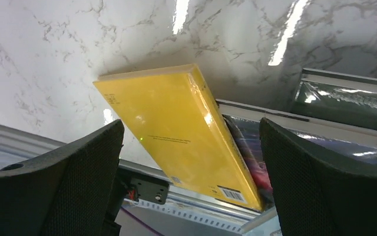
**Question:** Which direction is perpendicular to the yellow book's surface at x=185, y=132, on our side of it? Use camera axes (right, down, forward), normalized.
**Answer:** [-0.46, 0.70, -0.54]

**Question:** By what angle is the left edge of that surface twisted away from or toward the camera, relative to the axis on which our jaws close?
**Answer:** 27° away.

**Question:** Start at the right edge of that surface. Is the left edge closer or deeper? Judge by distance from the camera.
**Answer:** Deeper.

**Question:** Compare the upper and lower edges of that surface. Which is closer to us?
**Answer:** Upper.

